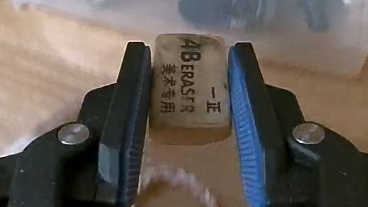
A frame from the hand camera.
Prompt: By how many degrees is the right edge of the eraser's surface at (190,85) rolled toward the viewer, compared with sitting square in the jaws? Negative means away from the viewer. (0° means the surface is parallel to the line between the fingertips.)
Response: -3

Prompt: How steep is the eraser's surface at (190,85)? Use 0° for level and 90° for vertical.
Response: 12 degrees

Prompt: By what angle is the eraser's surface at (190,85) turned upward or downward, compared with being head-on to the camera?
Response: upward by 27 degrees

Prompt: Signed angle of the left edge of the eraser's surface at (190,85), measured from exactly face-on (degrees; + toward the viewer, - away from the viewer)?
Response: 5

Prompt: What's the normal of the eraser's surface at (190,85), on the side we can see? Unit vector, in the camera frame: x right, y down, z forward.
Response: x=0.06, y=-0.41, z=-0.91

